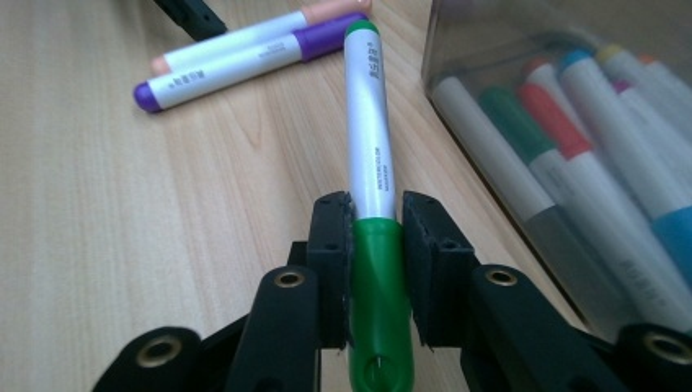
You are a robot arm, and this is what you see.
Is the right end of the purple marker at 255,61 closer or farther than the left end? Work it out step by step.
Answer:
Ends: right 367,22; left 137,103
Axis, left to right (right, down, forward): (0.87, -0.42, 0.25)
Result: Farther.
